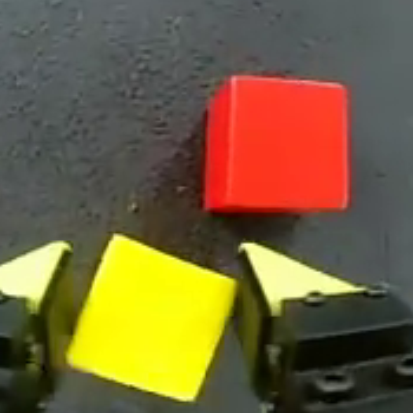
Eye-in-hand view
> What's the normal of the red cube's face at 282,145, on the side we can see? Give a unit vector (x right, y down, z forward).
[0.16, -0.04, -0.99]
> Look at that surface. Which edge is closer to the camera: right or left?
the left edge
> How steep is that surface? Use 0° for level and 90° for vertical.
1°
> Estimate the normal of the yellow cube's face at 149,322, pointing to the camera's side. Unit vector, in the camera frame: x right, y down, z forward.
[0.19, -0.06, -0.98]
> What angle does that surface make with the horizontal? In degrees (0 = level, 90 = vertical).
2°
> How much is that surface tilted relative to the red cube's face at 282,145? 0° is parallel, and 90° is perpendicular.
2°
